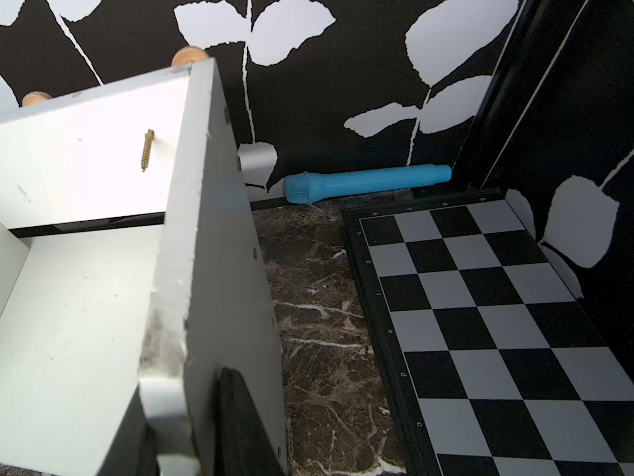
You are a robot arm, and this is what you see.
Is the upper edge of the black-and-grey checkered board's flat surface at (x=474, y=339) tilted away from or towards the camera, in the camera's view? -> Away
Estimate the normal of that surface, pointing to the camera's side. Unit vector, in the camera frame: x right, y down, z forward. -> x=0.01, y=-0.53, z=-0.85
